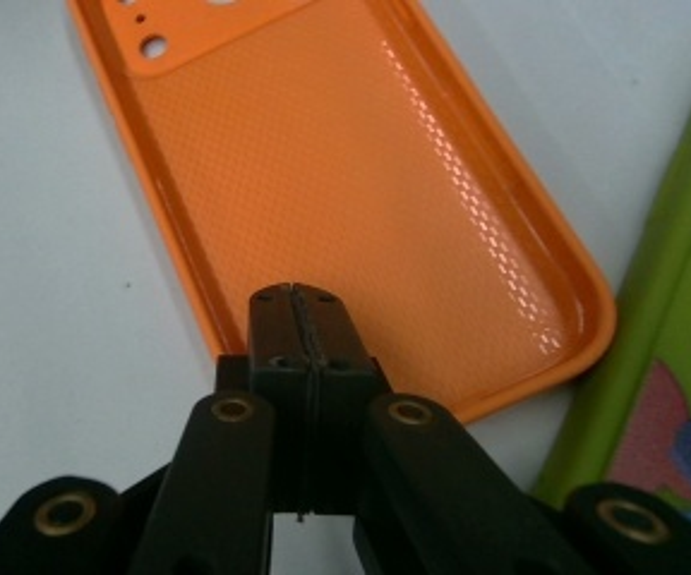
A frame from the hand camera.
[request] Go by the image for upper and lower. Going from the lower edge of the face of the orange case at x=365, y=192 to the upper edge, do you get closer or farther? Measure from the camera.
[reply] farther
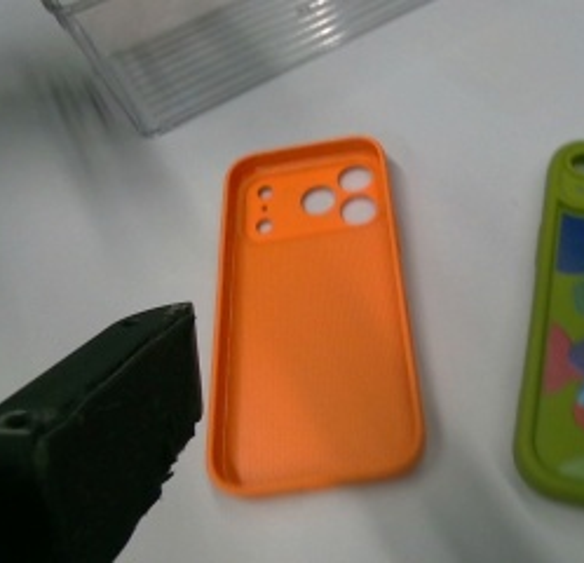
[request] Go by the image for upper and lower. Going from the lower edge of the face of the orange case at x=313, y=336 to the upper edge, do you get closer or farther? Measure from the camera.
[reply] farther
